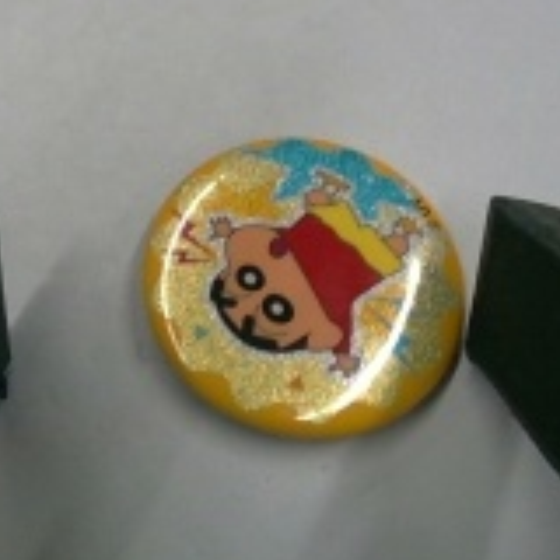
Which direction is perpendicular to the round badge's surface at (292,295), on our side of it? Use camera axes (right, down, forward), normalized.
x=0.12, y=-0.32, z=-0.94
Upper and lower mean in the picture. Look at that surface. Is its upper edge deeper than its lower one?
yes
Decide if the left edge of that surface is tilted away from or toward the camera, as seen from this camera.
toward the camera
